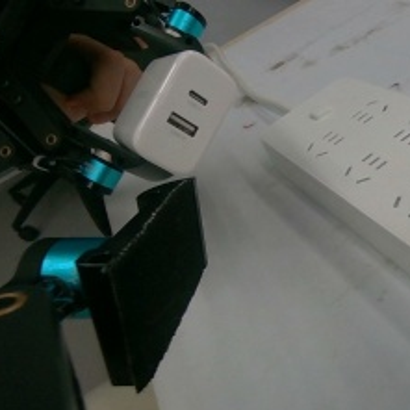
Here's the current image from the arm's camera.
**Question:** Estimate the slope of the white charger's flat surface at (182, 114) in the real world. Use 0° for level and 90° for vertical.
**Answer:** 74 degrees.

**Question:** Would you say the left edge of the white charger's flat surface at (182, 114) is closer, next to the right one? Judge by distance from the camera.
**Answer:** Yes.

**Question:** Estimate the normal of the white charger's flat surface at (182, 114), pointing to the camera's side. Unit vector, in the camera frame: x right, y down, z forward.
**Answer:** [0.26, 0.15, -0.95]

